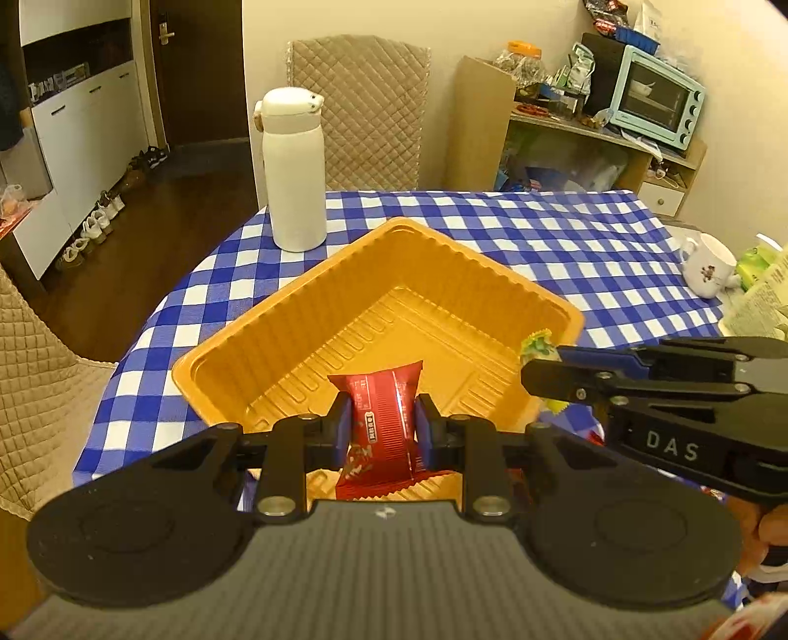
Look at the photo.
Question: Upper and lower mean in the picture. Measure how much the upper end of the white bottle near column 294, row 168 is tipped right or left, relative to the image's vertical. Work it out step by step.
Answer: Ends: upper column 286, row 87; lower column 304, row 251
Result: 6° left

